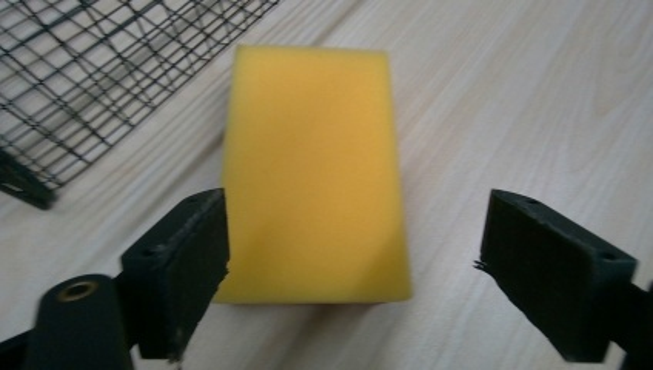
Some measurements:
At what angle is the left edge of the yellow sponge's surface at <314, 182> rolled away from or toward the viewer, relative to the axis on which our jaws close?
3 degrees toward
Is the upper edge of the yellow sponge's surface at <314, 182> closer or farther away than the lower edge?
Farther away
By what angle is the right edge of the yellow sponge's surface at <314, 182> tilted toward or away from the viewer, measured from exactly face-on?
1 degree away
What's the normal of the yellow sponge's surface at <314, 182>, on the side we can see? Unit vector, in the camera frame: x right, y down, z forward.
[0.06, -0.31, -0.95]
